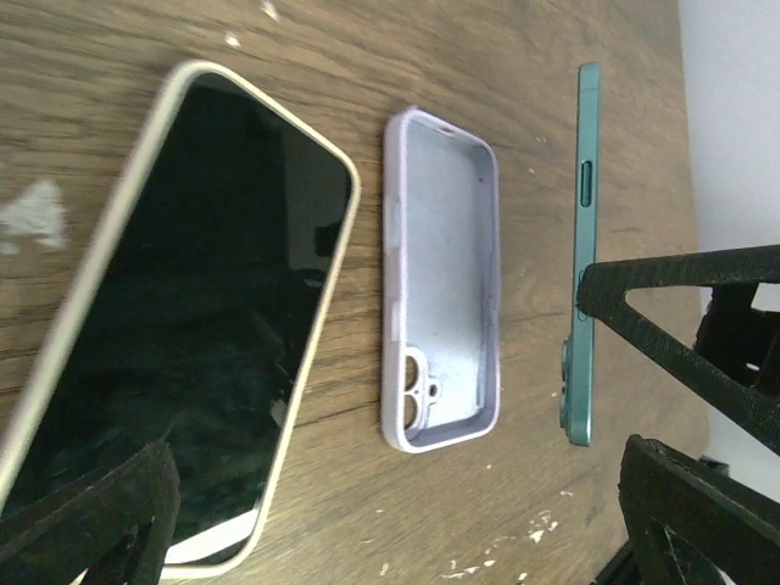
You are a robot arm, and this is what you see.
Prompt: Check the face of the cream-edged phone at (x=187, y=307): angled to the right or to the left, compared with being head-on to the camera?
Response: To the right.

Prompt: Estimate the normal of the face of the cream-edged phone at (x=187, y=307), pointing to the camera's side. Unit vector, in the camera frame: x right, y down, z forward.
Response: (0.69, -0.04, -0.73)

